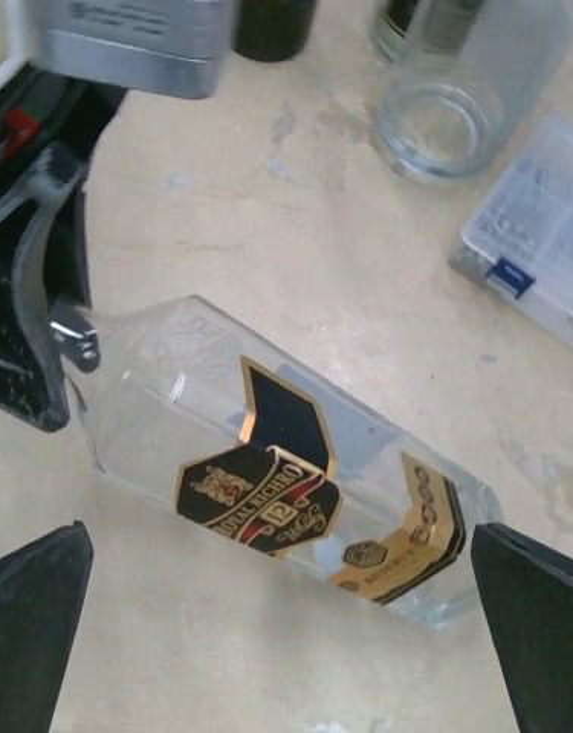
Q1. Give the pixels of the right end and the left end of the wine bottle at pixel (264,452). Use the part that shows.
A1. (490,577) and (41,328)

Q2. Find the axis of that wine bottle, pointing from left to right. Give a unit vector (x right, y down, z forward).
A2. (0.82, 0.50, 0.30)

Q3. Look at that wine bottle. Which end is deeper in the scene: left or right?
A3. right

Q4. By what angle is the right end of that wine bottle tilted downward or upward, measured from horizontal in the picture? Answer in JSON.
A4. {"direction": "down", "degrees": 29}

